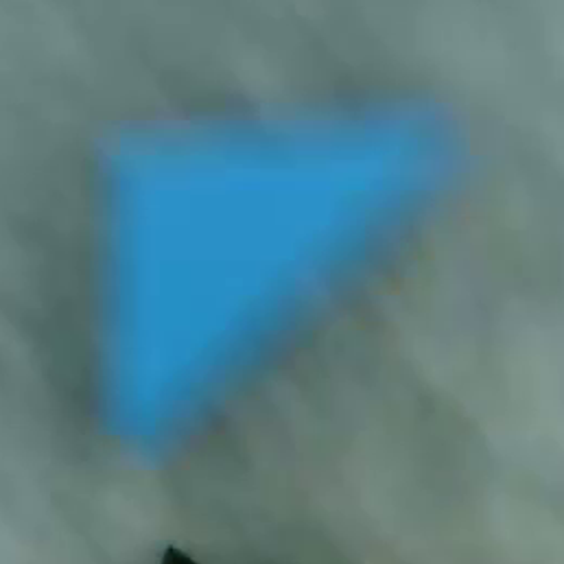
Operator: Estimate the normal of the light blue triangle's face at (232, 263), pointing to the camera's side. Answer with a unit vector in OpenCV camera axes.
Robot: x=0.25, y=0.14, z=-0.96
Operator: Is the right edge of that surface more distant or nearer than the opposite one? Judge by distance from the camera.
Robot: More distant
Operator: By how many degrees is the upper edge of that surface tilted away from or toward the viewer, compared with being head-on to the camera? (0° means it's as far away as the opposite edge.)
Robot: 7 deg toward
